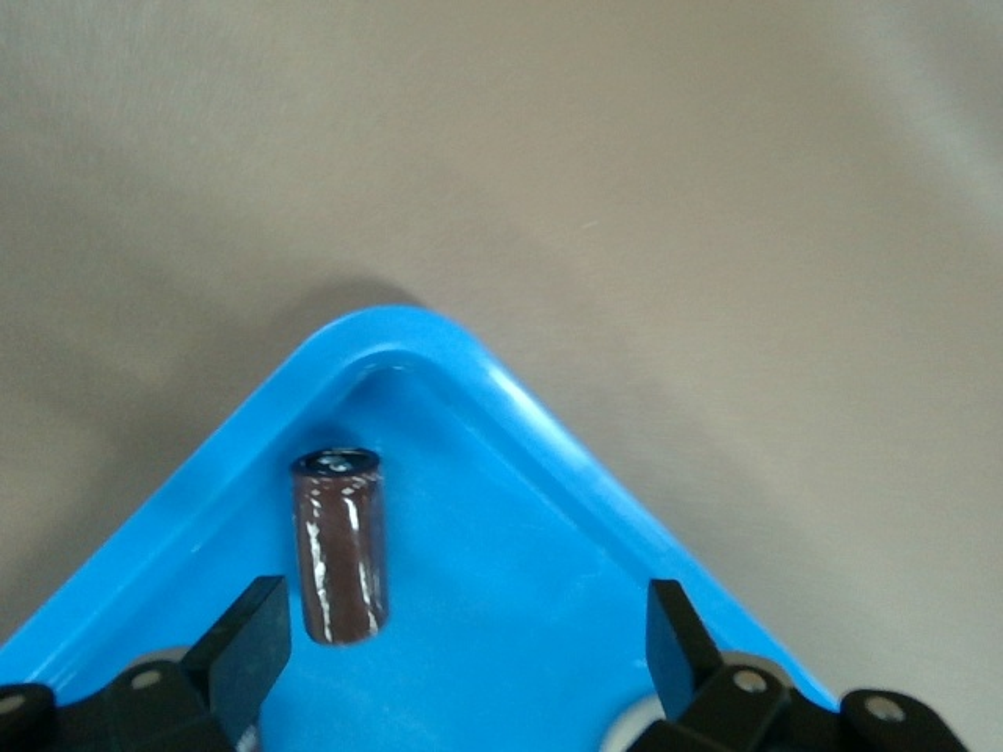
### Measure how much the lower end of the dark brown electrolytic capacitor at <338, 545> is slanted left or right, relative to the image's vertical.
Right by 7°.

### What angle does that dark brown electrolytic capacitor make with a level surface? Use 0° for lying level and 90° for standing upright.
2°.

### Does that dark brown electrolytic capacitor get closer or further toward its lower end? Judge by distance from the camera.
Further.

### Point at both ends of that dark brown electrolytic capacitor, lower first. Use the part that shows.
<351, 644> and <327, 451>

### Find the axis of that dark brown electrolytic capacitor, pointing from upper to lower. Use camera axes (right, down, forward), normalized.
[0.06, 0.98, 0.17]

